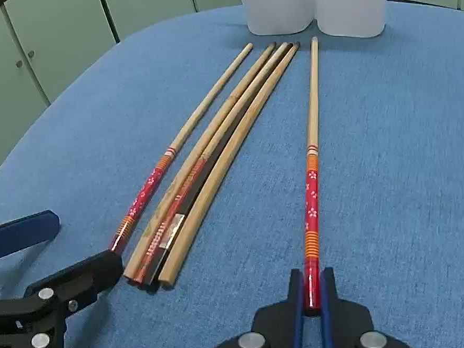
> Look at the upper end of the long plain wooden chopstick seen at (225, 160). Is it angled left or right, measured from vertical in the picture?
right
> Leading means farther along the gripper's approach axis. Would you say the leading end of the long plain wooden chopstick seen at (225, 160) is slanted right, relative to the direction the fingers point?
yes
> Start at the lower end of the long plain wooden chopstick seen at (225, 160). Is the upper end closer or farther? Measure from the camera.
farther
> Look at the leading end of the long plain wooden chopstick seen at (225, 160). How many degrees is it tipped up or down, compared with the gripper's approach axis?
up by 38 deg
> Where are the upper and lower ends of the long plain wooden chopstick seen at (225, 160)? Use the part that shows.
(297, 42) and (164, 284)
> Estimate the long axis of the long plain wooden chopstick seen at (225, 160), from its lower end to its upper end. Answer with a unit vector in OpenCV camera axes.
x=0.37, y=-0.72, z=0.58
